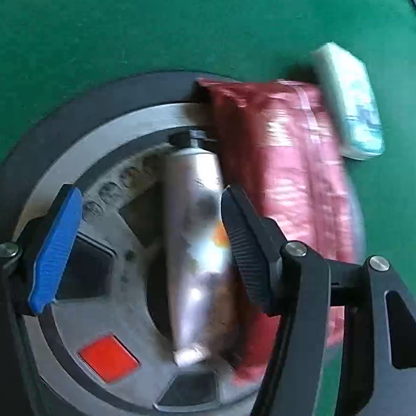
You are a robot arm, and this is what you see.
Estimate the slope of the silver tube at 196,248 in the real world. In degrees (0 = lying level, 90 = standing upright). 1°
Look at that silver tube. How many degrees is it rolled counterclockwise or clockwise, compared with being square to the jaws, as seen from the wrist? 5° counterclockwise
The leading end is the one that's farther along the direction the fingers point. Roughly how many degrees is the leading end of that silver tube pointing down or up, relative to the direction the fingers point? 54° up
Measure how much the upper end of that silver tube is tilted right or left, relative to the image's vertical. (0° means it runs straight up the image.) 4° left
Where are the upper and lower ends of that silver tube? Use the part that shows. 185,130 and 203,364
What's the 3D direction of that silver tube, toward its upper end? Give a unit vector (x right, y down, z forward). (-0.11, -0.99, 0.01)
